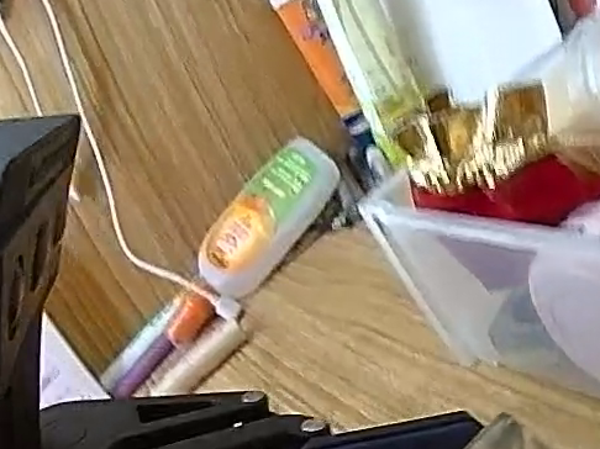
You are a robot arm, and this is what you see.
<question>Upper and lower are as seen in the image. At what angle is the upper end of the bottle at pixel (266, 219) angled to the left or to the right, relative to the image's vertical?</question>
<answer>Right by 39°</answer>
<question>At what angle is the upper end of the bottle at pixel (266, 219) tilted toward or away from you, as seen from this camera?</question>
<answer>Away by 4°</answer>
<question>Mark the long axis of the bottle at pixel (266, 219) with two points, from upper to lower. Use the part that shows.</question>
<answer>(324, 152) and (212, 289)</answer>
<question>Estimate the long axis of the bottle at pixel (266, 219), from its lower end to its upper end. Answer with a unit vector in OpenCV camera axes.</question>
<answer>(0.67, -0.73, 0.10)</answer>
